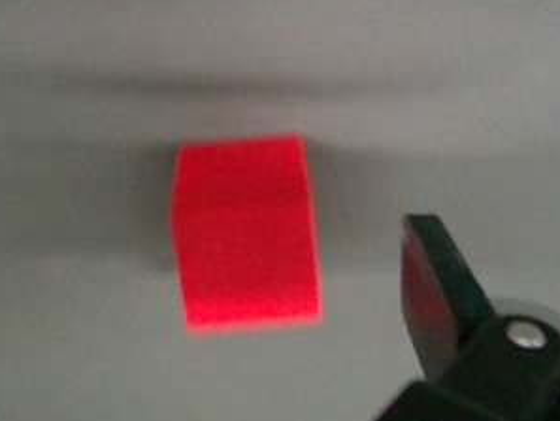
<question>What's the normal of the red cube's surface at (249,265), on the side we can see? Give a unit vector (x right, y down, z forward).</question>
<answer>(0.08, 0.44, -0.89)</answer>
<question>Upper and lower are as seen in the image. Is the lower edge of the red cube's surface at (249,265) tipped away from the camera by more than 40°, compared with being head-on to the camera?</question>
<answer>nope</answer>
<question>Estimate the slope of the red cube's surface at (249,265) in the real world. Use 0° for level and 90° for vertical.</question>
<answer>6°</answer>
